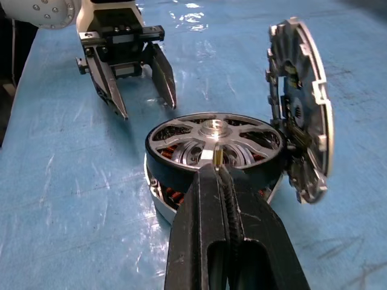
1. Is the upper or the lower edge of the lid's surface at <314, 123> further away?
The lower edge
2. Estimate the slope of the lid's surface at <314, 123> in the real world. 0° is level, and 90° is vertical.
84°
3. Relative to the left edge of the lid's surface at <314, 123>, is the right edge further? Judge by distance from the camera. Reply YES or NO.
NO
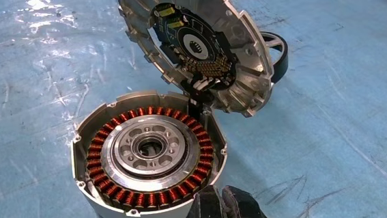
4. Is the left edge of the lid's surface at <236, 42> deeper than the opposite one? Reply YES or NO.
YES
